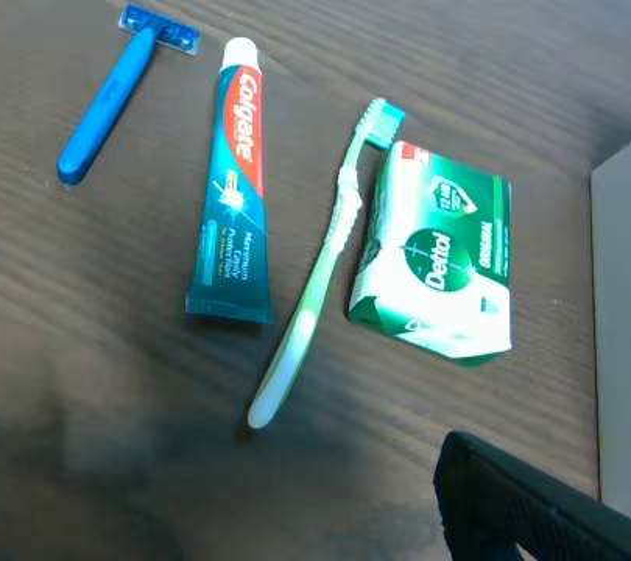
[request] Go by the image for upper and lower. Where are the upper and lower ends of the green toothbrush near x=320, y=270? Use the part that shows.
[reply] x=377, y=97 and x=266, y=433
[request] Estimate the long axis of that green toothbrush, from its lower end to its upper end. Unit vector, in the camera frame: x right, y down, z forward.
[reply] x=0.25, y=-0.78, z=0.58
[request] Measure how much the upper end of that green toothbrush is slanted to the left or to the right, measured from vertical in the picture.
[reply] to the right by 18°
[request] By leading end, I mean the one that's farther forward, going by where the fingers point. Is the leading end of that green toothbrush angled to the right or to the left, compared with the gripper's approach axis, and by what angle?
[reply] to the right by 26°
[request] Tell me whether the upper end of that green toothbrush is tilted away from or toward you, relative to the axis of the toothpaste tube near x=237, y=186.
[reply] away from me
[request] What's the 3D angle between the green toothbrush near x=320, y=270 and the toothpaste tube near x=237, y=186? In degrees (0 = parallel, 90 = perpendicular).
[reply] 22°
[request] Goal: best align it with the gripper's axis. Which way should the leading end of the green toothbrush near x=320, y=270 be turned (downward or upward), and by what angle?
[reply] turn it downward by 32°
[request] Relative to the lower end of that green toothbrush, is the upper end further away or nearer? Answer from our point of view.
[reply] further away
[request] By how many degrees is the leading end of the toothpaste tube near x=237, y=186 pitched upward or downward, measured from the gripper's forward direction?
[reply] upward by 42°
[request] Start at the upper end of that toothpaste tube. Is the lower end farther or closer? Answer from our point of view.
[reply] closer
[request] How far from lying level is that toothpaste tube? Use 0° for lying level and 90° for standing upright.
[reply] 6°
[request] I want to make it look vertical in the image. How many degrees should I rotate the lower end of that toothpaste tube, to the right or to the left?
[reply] turn it to the right by 2°
